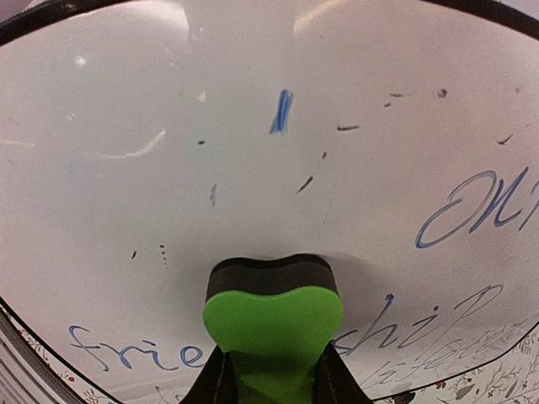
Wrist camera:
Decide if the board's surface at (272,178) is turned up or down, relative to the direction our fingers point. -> Down.
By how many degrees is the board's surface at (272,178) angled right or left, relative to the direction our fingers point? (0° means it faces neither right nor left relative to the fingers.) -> 3° right.
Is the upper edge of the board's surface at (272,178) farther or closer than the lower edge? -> Closer.
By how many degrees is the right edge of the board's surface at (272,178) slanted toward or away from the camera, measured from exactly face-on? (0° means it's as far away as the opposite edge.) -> 4° away.
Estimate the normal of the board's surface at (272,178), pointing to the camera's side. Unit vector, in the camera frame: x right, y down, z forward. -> [0.05, 0.59, -0.81]
